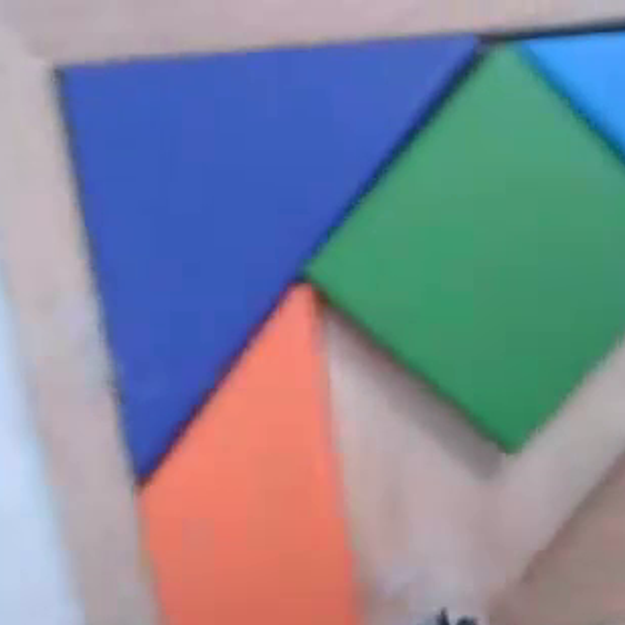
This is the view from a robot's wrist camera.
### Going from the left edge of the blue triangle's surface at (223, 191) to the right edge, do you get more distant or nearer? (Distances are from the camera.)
nearer

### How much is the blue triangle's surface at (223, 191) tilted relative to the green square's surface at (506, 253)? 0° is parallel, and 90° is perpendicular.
4 degrees

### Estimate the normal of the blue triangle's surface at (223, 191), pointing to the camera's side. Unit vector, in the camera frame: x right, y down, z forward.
(-0.19, 0.01, -0.98)

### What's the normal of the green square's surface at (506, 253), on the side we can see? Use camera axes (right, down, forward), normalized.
(-0.13, 0.03, -0.99)

